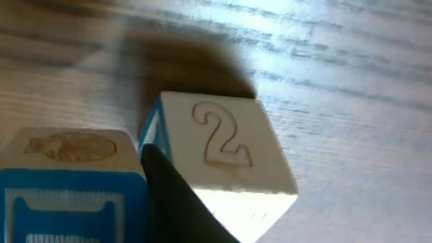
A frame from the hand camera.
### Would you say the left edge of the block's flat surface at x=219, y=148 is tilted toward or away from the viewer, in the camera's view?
toward the viewer

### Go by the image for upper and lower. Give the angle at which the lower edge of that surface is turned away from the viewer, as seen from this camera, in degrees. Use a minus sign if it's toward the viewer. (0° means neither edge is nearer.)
-41

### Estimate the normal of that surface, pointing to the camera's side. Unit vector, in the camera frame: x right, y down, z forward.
[0.32, -0.67, -0.68]

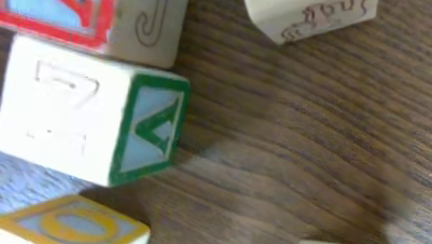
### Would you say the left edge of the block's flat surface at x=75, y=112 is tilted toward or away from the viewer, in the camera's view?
away from the viewer

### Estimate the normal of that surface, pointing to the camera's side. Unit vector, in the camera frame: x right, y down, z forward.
[-0.39, 0.06, -0.92]

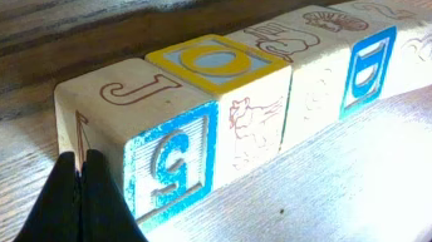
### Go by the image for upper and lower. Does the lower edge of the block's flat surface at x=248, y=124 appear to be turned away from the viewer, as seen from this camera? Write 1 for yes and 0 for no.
1

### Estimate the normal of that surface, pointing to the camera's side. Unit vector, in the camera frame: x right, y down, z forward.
[0.73, 0.41, -0.55]

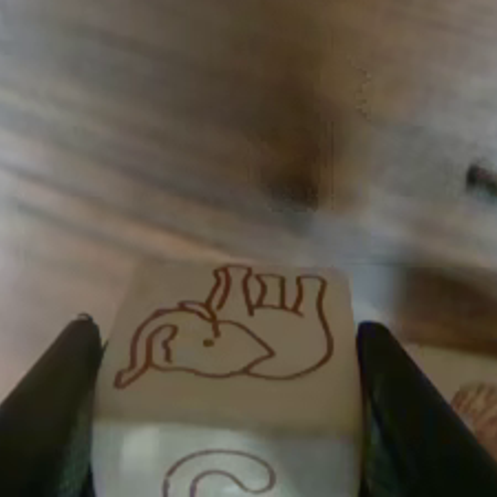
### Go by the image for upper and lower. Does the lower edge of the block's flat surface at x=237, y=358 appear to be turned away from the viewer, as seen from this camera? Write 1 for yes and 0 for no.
0

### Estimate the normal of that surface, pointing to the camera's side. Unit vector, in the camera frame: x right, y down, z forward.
[0.01, -0.76, -0.65]

